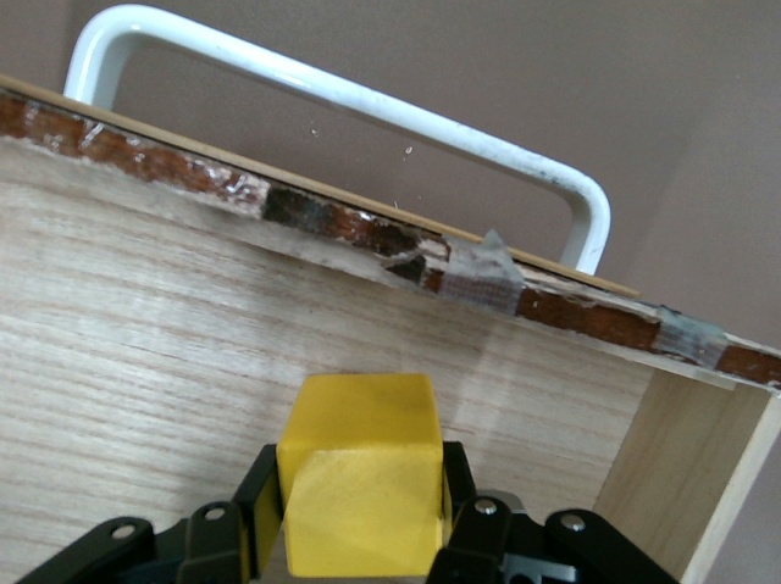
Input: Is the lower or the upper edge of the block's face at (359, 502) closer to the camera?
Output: upper
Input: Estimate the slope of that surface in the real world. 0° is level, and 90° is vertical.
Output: 9 degrees
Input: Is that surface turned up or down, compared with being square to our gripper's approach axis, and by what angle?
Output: 4 degrees down
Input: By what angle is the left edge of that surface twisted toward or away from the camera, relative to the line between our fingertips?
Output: 1 degree away
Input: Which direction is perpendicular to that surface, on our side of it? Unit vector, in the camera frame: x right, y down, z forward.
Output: [-0.01, 0.19, -0.98]
